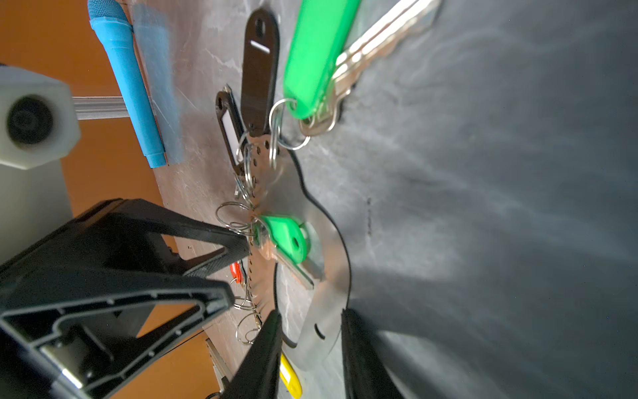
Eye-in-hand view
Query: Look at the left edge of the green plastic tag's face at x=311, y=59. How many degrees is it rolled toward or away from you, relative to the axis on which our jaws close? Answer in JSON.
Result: {"direction": "away", "degrees": 49}
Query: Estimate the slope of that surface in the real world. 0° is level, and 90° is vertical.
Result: 2°
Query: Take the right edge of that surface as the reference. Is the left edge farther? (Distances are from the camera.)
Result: yes
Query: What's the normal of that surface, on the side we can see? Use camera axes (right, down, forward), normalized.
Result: x=-0.73, y=0.23, z=-0.64
